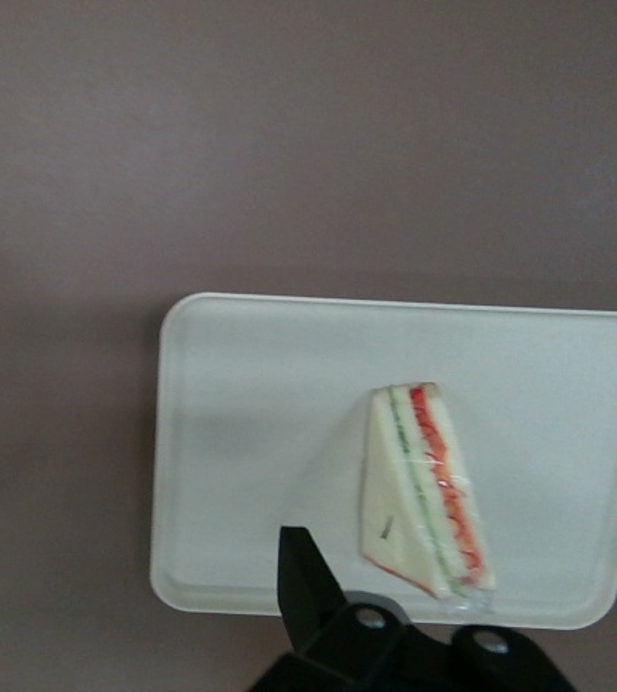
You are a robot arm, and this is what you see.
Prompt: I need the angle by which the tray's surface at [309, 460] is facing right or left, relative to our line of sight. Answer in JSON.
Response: {"direction": "right", "degrees": 14}

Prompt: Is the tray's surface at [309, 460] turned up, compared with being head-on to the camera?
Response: no

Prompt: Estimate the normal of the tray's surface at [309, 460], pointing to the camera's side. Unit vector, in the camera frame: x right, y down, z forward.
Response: [0.22, 0.21, -0.95]

